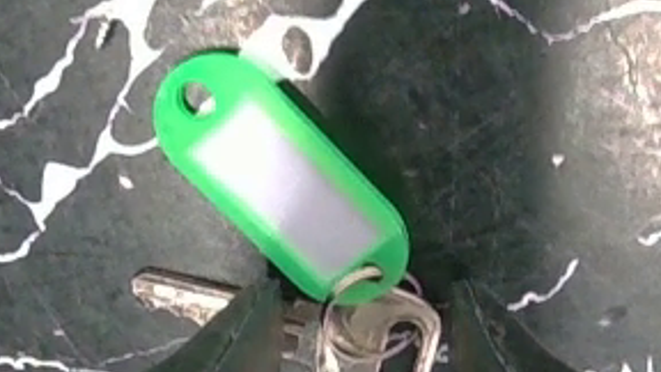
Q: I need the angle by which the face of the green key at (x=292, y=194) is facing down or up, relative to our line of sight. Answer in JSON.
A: {"direction": "down", "degrees": 20}
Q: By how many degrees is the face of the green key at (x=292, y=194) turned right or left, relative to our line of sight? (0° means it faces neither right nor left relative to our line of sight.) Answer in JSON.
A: {"direction": "left", "degrees": 11}
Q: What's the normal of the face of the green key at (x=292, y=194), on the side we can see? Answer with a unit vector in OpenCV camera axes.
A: x=-0.14, y=0.33, z=-0.93
